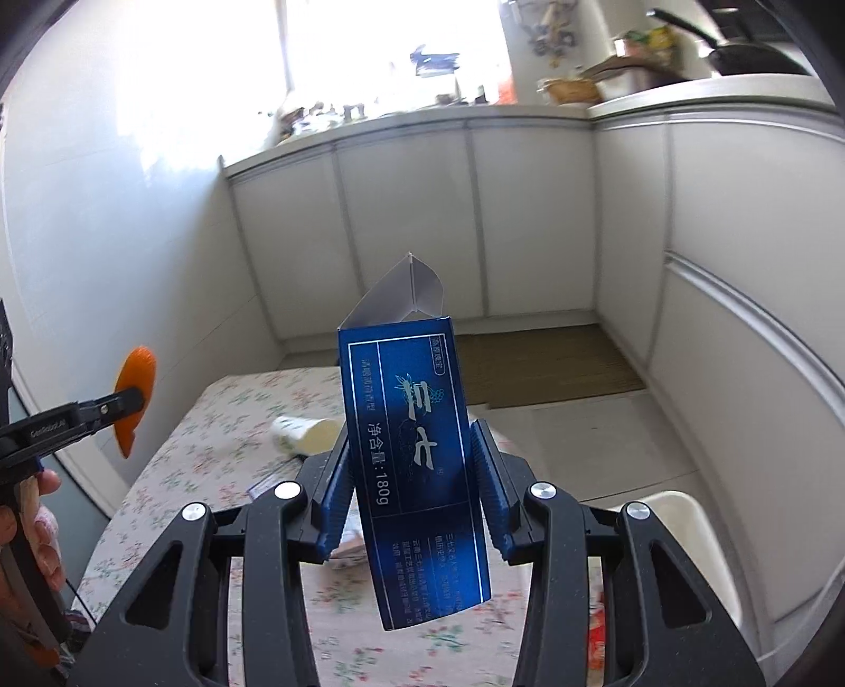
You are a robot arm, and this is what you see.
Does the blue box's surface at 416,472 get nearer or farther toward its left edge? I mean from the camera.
Nearer.
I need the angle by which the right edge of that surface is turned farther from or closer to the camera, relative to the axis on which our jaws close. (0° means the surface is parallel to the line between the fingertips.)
8 deg farther from the camera.
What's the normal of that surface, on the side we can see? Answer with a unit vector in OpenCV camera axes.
[0.16, -0.35, -0.93]
